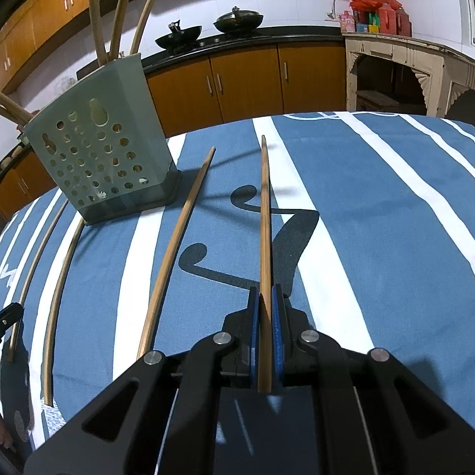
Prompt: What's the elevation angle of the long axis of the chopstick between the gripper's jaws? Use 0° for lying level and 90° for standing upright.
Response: 2 degrees

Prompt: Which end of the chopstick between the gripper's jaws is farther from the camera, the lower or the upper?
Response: the upper end

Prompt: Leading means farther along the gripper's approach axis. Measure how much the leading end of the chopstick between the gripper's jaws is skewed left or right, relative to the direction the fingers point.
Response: 0 degrees

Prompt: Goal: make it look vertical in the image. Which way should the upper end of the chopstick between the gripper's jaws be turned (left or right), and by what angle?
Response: 0 degrees

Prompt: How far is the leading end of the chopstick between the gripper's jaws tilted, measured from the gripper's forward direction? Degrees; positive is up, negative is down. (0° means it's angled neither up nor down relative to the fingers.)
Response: 34

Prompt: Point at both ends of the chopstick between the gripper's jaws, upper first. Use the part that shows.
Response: (265,135) and (266,393)

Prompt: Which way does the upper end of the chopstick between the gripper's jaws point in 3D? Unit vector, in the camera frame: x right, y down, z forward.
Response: x=0.08, y=-0.75, z=0.66

